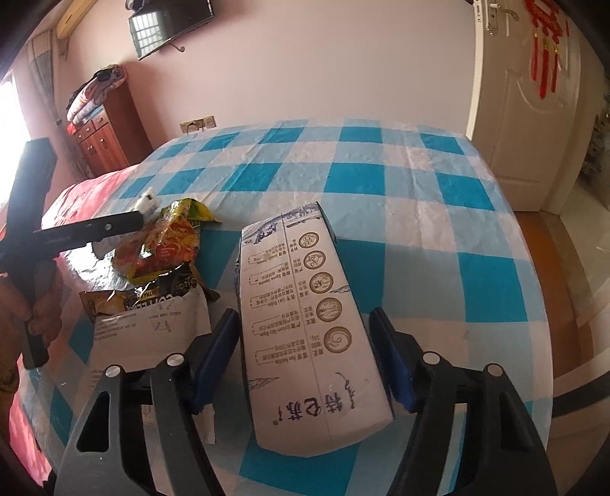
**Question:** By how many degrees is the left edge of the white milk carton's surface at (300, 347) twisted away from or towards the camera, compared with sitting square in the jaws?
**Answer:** 15 deg away from the camera

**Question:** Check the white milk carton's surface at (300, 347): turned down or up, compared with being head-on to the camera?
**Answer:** up

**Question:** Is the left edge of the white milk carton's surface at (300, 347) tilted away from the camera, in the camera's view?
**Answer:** yes

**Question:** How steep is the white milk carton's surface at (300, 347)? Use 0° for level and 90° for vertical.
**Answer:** 8 deg

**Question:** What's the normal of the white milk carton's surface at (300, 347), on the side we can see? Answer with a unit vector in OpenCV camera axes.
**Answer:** (-0.27, -0.62, -0.74)

